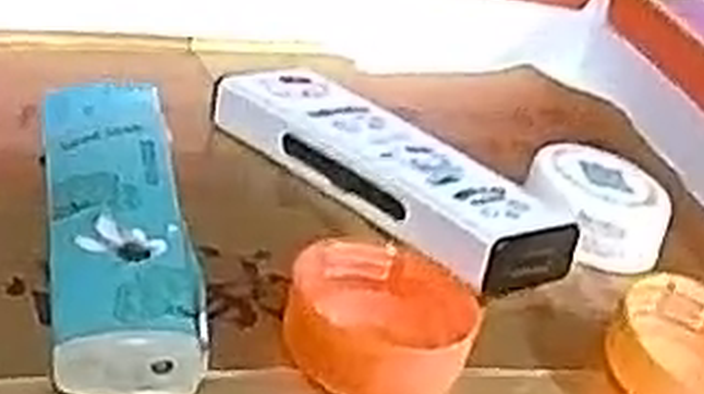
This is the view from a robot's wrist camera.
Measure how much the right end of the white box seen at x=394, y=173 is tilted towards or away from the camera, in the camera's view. 36 degrees towards the camera.
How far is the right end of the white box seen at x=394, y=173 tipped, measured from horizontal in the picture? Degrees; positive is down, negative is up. 30
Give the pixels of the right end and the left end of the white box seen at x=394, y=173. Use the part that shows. x=564, y=277 and x=221, y=77
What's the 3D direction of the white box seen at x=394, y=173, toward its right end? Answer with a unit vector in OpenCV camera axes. [0.69, 0.41, -0.59]
